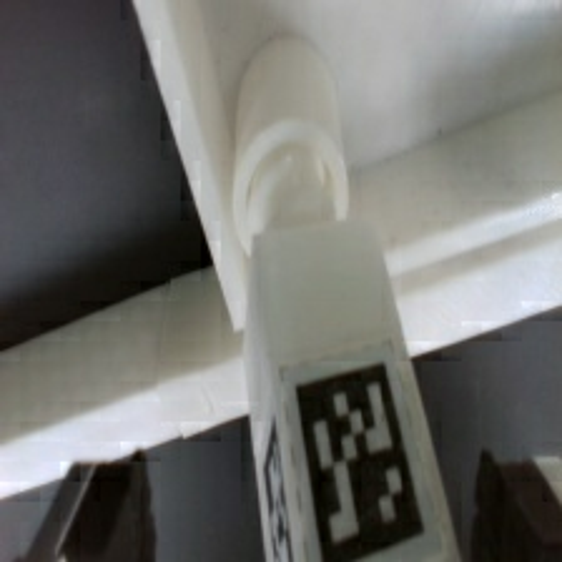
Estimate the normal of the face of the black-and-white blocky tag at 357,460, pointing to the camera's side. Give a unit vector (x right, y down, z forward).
[0.11, -0.53, -0.84]
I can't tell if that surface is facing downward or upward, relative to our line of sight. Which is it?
Up.
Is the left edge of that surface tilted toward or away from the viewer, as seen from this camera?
Toward.
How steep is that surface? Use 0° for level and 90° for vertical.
79 degrees.
